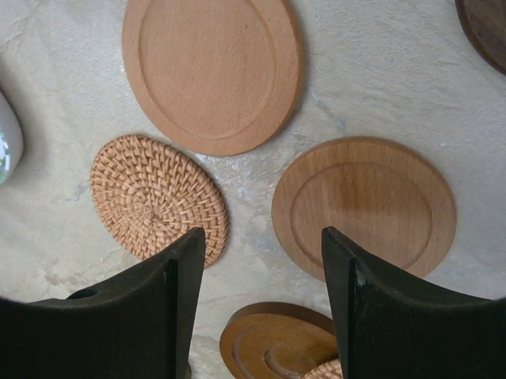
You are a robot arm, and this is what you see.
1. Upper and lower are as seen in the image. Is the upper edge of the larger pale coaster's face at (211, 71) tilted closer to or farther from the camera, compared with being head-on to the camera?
closer
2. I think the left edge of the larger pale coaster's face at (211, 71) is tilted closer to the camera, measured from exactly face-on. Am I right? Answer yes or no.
no
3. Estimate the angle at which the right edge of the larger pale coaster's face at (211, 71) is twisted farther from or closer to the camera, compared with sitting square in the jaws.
closer by 18 degrees
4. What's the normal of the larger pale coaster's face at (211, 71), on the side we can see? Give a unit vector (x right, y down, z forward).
(-0.34, 0.44, -0.83)
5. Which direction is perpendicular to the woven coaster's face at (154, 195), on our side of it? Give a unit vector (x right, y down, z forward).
(-0.33, 0.44, -0.83)
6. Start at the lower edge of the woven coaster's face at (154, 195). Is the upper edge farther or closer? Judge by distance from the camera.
closer
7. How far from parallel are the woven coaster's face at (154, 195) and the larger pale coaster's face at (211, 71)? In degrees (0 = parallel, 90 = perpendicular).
0 degrees
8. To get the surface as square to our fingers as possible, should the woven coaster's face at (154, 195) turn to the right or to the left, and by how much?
turn it right by 19 degrees
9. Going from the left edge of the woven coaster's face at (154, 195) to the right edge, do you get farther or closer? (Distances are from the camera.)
closer
